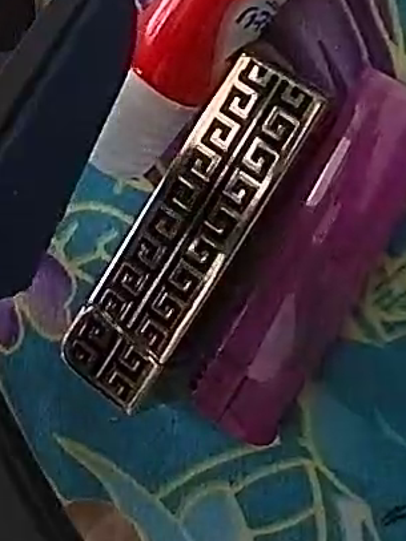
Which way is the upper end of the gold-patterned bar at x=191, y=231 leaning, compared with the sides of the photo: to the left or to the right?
Right

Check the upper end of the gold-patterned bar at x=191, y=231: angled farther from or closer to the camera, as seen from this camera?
Closer

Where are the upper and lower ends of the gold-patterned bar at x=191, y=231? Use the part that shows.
x=289, y=65 and x=93, y=392

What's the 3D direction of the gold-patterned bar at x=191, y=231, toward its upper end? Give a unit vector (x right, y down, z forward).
x=0.48, y=-0.82, z=-0.32

